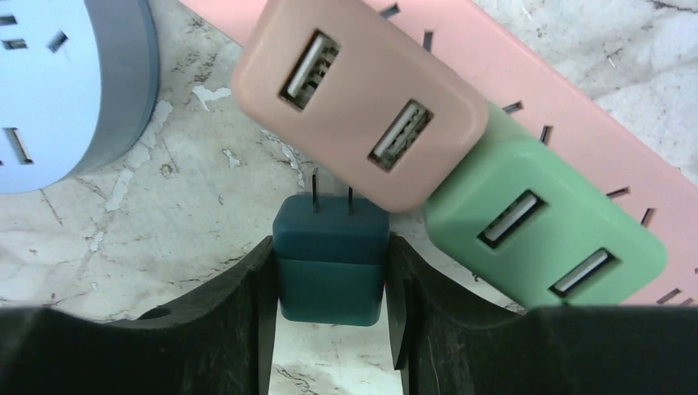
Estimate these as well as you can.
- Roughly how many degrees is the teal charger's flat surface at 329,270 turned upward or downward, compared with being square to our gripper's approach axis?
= 25° upward.
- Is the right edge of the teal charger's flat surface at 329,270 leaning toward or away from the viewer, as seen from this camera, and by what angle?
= 7° toward the viewer.
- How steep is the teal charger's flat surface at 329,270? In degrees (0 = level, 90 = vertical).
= 4°.
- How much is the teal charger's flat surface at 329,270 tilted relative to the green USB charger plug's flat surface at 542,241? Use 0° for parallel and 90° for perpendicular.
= 6°.
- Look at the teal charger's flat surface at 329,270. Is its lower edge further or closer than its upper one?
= Further.
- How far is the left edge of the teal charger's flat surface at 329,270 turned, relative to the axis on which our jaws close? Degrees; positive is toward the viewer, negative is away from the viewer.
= -3
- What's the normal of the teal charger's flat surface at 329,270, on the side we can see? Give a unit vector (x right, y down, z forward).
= x=-0.05, y=0.42, z=-0.90
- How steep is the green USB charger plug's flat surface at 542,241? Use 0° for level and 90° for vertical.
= 2°.
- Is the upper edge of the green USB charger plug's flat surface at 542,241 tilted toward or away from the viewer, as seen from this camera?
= Toward the viewer.
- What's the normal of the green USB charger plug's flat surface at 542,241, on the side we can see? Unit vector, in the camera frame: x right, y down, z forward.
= x=-0.13, y=0.37, z=-0.92
